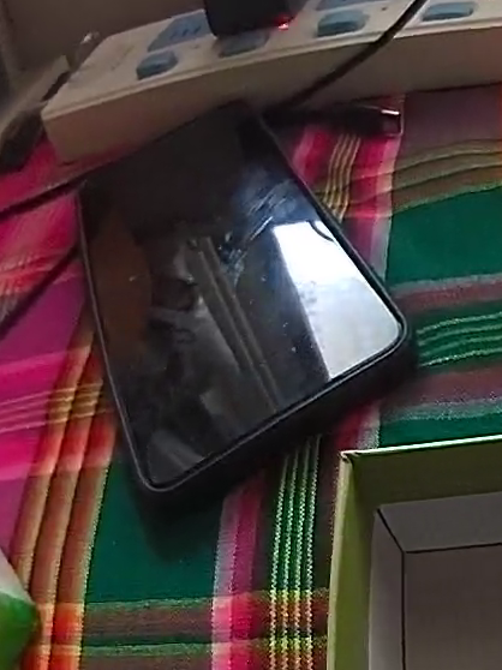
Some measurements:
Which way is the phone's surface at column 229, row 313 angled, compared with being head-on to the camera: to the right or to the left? to the left
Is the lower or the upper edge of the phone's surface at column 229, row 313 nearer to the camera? the lower edge
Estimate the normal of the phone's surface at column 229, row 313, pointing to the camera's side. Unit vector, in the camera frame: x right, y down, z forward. [-0.37, -0.66, -0.66]
